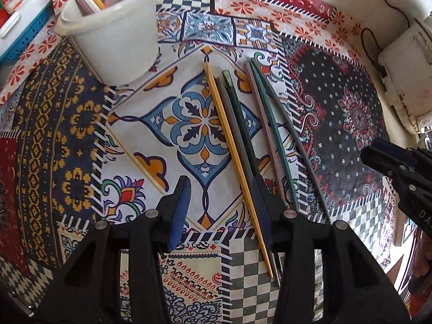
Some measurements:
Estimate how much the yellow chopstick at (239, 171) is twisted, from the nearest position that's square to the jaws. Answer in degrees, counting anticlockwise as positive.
19

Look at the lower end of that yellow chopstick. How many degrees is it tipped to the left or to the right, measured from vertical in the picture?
17° to the right

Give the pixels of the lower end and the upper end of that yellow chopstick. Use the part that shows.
(272, 278) and (205, 62)

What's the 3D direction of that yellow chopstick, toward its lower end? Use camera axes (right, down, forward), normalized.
[0.29, 0.96, -0.07]

